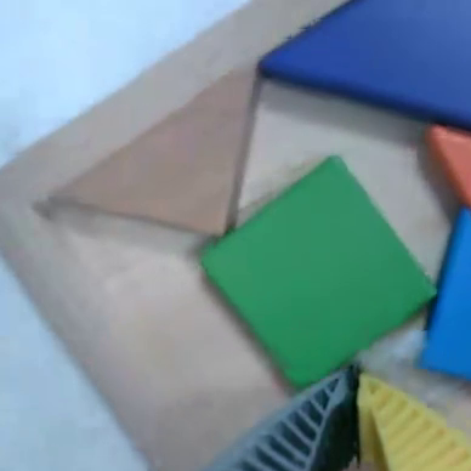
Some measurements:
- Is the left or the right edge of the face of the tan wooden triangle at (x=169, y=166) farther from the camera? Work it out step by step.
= Normal (right, down, forward): (-0.23, 0.09, -0.97)
Result: The left edge.
